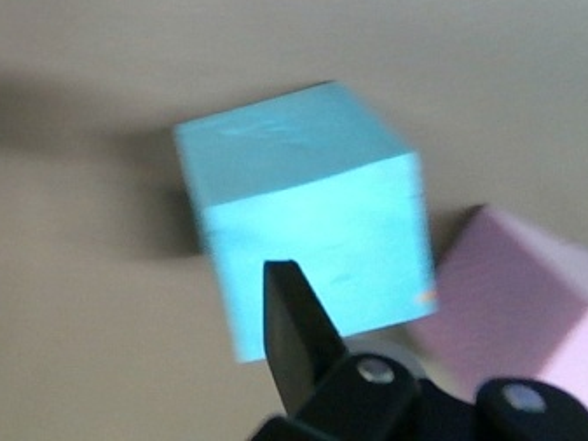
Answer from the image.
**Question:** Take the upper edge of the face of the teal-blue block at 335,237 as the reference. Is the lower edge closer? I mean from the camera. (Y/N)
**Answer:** N

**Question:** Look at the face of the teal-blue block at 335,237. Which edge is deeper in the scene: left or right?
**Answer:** right

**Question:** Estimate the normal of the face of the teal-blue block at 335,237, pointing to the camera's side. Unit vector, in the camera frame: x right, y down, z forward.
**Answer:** [0.26, 0.50, -0.83]

